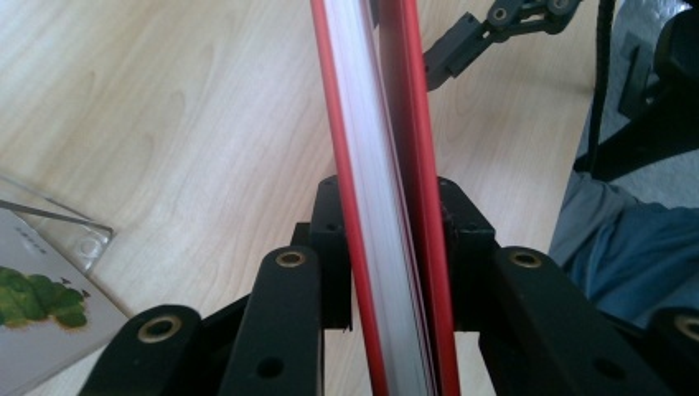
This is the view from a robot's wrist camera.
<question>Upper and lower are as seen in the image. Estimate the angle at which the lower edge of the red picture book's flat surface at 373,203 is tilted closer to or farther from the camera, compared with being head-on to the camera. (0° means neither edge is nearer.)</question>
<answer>4 degrees farther</answer>
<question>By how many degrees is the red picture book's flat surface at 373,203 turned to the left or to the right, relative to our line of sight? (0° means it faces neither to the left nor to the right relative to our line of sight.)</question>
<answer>7 degrees right</answer>
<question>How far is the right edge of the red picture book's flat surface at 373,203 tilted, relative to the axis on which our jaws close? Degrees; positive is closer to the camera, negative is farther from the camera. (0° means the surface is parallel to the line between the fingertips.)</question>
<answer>-3</answer>
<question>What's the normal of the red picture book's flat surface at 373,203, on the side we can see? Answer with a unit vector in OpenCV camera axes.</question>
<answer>[0.06, 0.05, -1.00]</answer>
